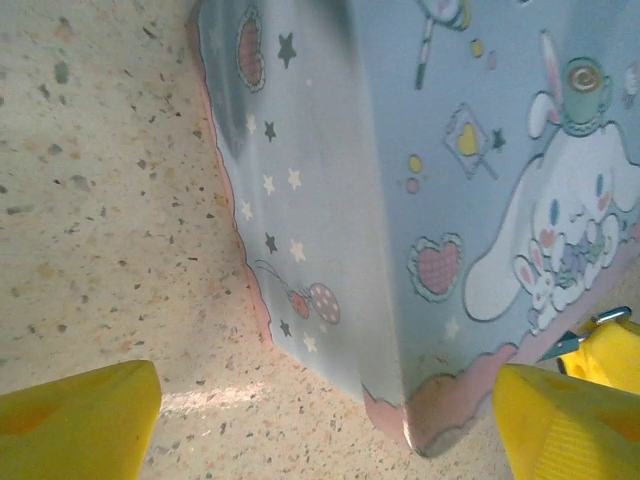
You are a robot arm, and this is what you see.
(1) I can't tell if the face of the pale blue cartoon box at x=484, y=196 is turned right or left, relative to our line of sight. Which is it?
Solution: Right.
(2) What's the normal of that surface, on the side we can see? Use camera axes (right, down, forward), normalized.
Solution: (0.59, 0.14, -0.80)
